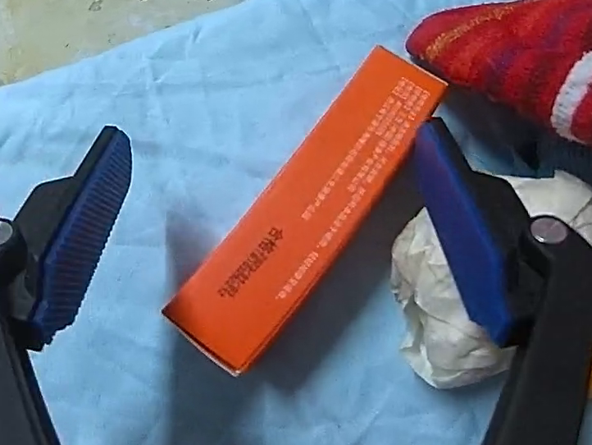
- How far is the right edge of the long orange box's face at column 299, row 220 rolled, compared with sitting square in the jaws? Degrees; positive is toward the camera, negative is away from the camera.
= 7
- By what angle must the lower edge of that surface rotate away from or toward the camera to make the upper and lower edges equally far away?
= turn it 13° away from the camera
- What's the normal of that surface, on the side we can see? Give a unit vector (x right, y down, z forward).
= [-0.06, -0.22, -0.97]
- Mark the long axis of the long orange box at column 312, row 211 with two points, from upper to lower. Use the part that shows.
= column 416, row 64 and column 197, row 348
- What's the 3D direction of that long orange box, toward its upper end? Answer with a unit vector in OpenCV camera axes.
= [0.60, -0.79, 0.14]
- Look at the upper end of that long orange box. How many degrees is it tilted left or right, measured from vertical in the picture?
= 38° right
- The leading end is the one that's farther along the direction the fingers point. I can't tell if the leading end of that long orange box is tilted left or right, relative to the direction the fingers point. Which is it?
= right
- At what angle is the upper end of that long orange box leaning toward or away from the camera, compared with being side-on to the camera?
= 12° away
